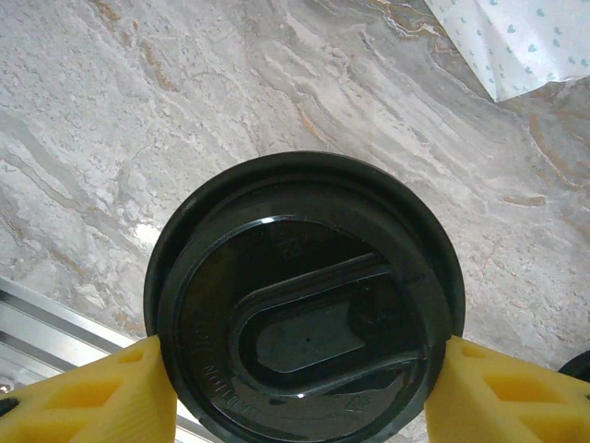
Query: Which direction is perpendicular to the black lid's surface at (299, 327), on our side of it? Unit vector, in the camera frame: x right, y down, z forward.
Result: [-0.11, 0.19, -0.98]
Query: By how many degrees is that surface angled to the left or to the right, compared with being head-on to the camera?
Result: Left by 7 deg.
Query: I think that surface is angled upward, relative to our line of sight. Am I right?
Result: No.
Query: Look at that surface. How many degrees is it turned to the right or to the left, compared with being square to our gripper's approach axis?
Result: Left by 6 deg.
